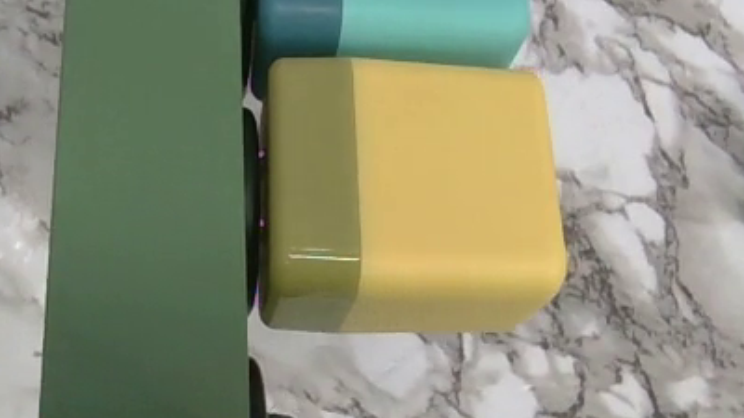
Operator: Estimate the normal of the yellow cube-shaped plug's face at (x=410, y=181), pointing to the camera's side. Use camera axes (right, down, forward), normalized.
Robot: (0.26, -0.38, -0.89)
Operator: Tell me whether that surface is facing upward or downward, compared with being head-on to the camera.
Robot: up
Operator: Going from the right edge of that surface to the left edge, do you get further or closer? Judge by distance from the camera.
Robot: closer
